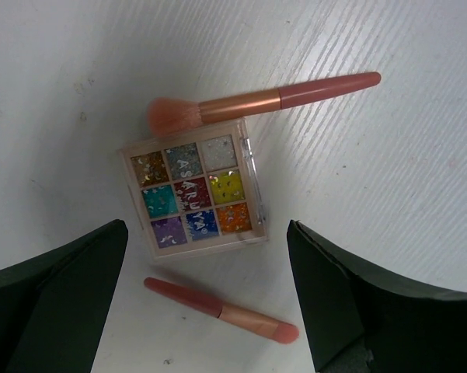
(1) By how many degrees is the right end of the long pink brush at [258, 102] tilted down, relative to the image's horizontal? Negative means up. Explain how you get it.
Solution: Ends: right [380, 78]; left [149, 124]
Result: -11
